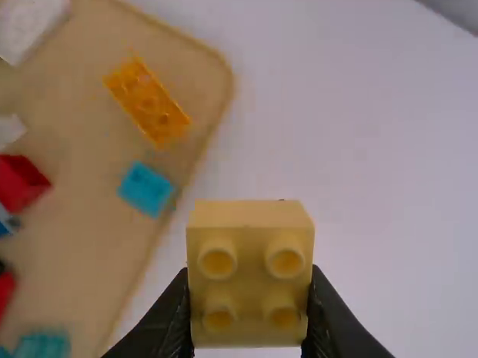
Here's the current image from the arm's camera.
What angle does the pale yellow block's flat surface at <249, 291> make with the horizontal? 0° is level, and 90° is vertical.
11 deg.
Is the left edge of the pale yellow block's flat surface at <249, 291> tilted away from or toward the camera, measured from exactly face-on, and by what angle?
0 deg.
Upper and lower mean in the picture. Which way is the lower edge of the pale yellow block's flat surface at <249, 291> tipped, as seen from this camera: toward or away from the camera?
Away from the camera.
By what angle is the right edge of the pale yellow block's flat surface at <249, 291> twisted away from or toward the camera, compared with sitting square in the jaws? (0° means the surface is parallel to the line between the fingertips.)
2 deg toward the camera.
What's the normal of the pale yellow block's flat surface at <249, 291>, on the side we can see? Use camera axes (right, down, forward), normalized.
[-0.03, 0.13, -0.99]
